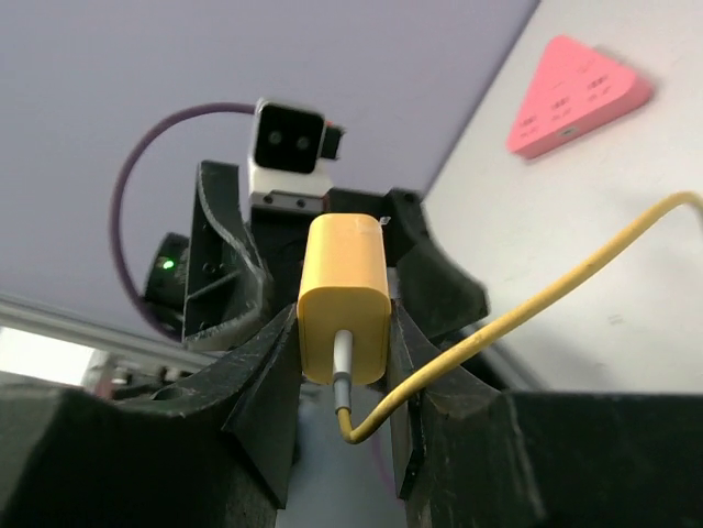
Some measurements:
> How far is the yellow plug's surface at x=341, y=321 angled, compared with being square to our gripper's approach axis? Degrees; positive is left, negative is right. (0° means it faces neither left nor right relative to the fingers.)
-3
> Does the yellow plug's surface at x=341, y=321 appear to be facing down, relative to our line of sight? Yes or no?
Yes
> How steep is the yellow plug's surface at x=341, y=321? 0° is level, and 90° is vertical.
79 deg
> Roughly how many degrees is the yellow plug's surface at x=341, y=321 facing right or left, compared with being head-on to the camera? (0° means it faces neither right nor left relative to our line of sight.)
0 deg
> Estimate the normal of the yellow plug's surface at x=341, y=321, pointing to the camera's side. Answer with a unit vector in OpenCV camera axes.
x=0.02, y=0.44, z=-0.90
